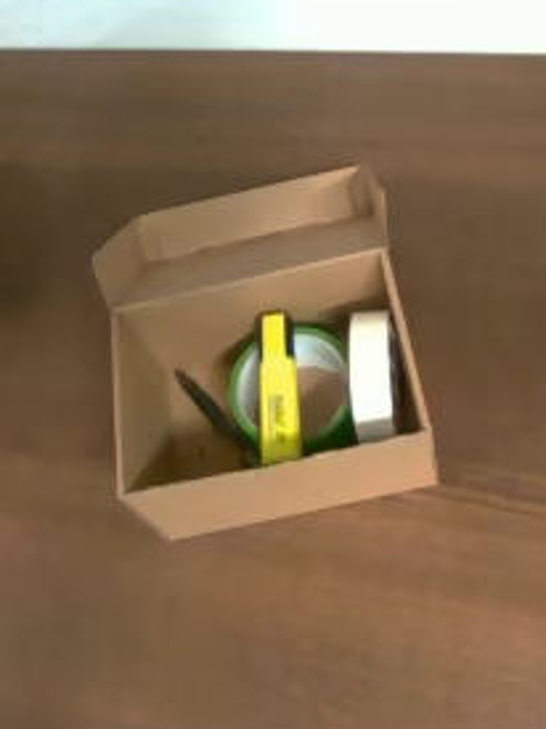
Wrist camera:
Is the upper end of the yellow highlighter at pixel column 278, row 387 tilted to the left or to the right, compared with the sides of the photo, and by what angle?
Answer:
2° left
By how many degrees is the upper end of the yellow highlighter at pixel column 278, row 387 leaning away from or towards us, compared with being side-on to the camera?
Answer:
16° away
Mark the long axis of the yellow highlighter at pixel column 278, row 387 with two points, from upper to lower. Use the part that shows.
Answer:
column 275, row 313 and column 280, row 461
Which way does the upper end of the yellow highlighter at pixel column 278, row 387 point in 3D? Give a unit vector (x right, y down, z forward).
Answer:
(-0.03, -0.95, 0.30)
